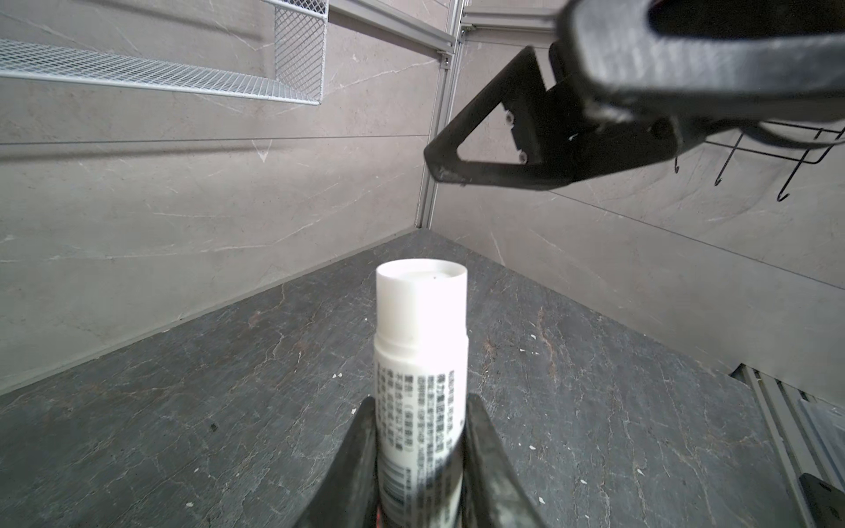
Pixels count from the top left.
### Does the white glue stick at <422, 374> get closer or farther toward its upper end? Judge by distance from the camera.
closer

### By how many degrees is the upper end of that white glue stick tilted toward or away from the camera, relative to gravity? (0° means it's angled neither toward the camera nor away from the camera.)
away by 20°

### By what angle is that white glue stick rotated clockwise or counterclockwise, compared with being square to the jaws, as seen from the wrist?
0°

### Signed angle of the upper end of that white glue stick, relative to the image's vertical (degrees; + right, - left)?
0

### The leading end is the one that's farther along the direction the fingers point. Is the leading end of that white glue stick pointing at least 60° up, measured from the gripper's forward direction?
yes

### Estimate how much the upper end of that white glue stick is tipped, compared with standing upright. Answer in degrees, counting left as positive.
14

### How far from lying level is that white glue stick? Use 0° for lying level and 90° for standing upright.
66°

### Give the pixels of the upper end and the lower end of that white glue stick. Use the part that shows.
<422, 259> and <422, 527>

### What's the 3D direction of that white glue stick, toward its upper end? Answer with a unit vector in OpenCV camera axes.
(0.00, -0.99, -0.13)

